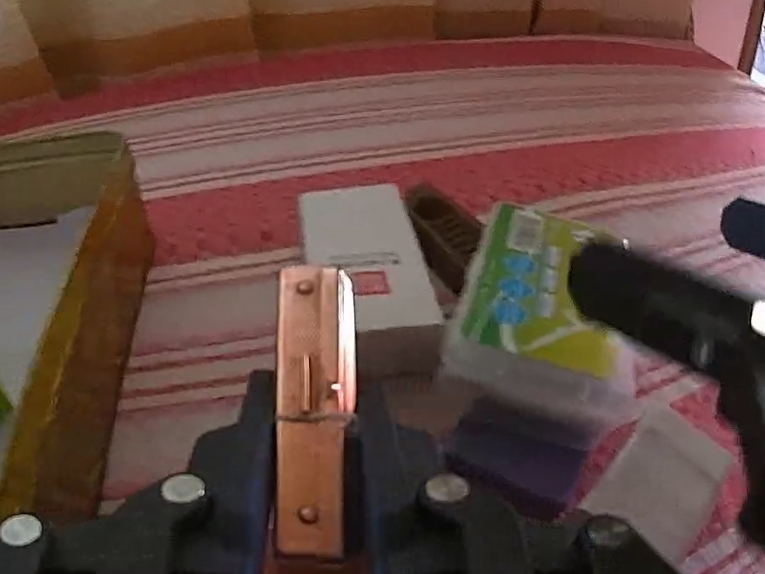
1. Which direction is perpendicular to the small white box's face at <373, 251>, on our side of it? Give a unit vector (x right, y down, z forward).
[0.05, -0.71, -0.71]
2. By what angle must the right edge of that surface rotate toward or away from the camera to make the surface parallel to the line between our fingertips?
Turn it 3° away from the camera.
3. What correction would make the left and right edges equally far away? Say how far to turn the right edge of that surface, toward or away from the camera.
Turn it 3° toward the camera.
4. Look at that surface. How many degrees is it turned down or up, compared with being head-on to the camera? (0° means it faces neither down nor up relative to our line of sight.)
49° up.
